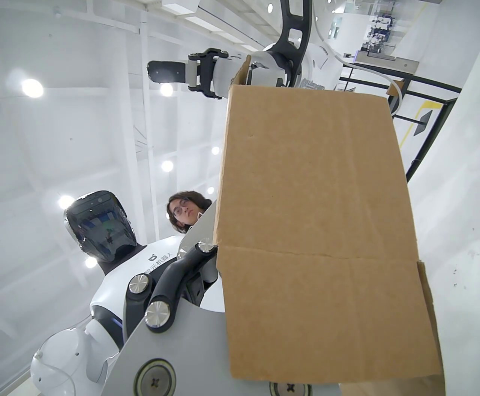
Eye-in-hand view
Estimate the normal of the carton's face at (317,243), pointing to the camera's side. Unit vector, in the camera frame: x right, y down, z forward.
x=0.01, y=-0.32, z=-0.95

